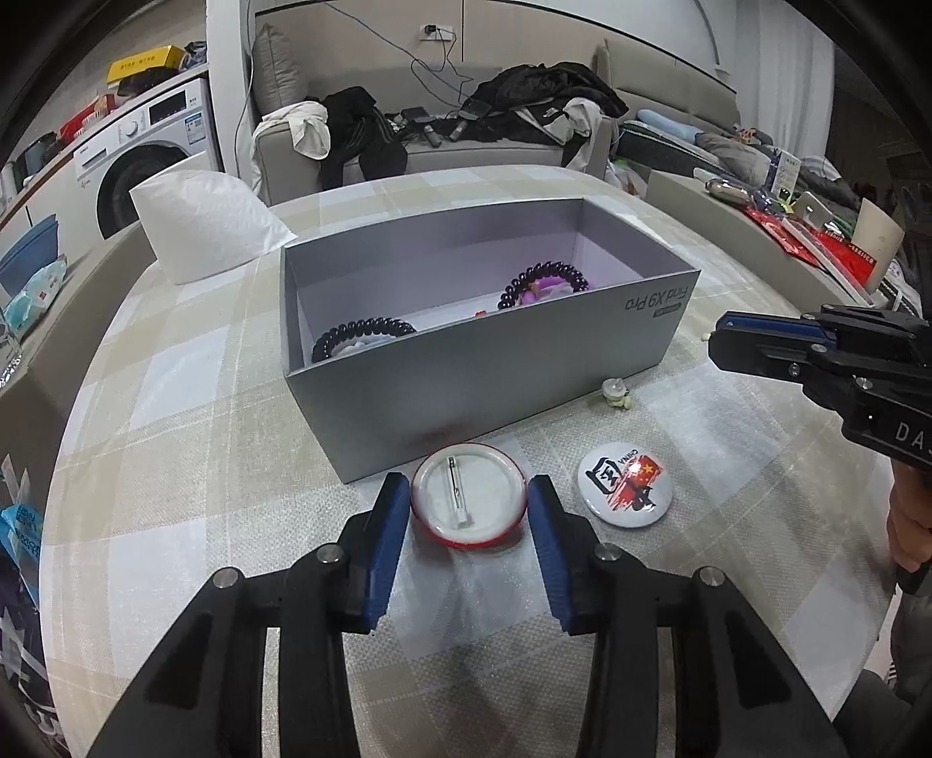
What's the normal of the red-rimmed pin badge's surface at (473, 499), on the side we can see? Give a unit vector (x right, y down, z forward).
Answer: x=-0.04, y=-0.68, z=-0.73
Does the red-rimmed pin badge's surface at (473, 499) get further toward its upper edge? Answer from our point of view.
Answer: yes
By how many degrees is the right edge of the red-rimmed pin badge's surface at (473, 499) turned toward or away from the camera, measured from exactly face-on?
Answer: toward by 1 deg
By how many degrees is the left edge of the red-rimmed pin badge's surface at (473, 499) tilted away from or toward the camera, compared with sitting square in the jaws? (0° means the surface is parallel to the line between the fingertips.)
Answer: away by 3 deg
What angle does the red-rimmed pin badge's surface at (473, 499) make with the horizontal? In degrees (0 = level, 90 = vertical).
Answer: 3 deg
